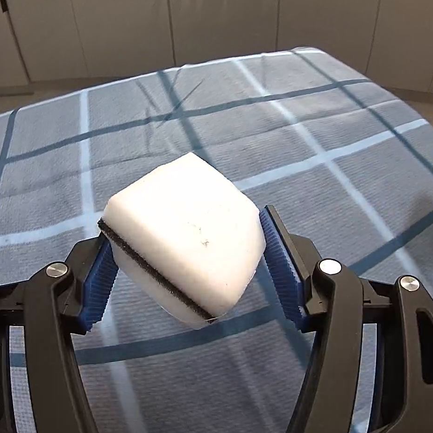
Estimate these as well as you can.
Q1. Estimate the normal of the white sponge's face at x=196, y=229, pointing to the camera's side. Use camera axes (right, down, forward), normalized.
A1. (0.45, -0.54, -0.71)

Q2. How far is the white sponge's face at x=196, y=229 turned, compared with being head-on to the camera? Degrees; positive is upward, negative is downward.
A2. 34

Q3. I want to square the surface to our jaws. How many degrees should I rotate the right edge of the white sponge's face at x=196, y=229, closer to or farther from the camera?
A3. Turn it closer to the camera by 23 deg.

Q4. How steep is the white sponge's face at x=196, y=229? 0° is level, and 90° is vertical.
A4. 27 deg.

